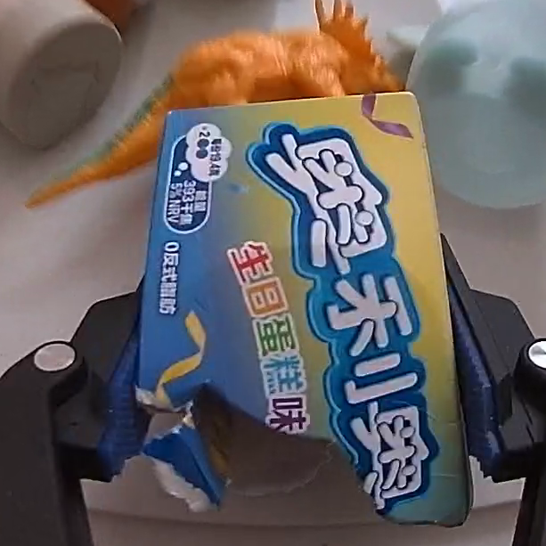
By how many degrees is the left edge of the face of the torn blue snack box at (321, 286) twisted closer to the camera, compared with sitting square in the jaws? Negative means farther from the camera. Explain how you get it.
Normal (right, down, forward): [-0.16, -0.31, -0.94]
Line between the fingertips: [1.00, 0.01, -0.05]
Result: -7
